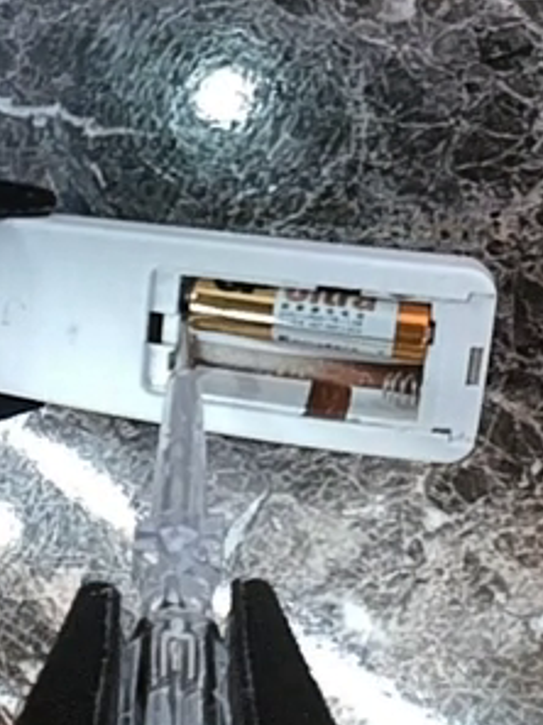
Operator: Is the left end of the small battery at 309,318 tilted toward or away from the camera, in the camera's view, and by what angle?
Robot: away by 6 degrees
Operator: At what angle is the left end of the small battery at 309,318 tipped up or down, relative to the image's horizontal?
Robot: up by 7 degrees
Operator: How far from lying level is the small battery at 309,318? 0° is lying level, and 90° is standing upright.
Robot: 9 degrees
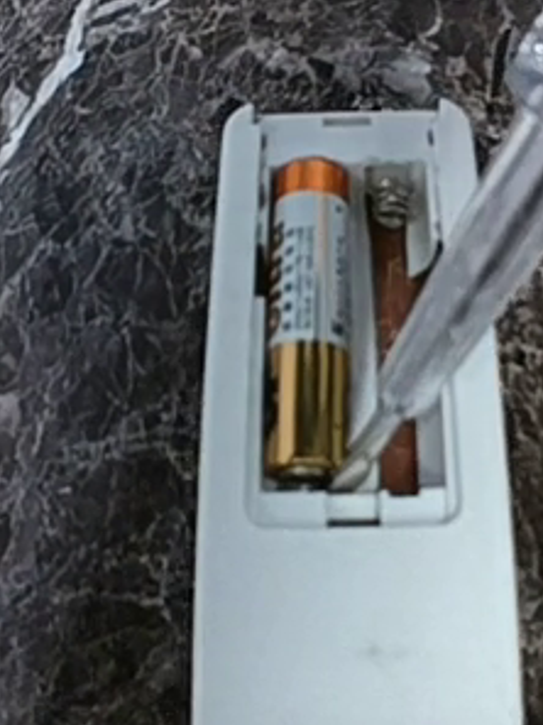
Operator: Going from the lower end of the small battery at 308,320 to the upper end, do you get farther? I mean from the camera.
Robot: yes
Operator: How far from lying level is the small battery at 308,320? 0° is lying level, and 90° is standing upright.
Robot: 9 degrees
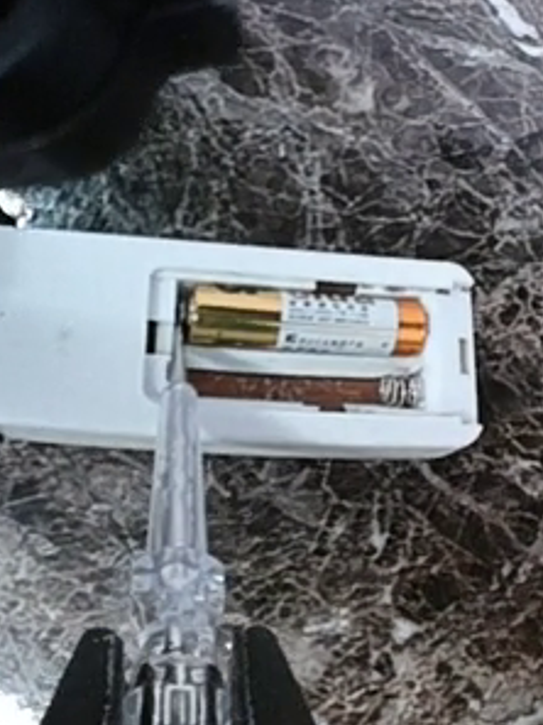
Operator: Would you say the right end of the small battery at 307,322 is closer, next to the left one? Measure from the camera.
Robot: no
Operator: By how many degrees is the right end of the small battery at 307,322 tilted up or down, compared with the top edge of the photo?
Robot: down by 3 degrees
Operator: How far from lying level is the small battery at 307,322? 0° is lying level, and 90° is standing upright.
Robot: 12 degrees
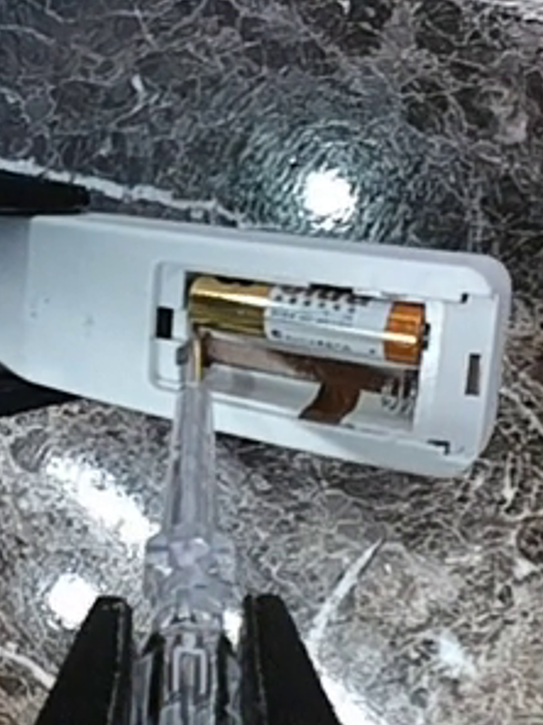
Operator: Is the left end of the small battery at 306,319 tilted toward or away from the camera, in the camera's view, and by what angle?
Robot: away by 23 degrees
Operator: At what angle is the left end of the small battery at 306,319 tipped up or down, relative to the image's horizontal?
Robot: up by 8 degrees
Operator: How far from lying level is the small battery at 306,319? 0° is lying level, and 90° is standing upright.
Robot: 0 degrees
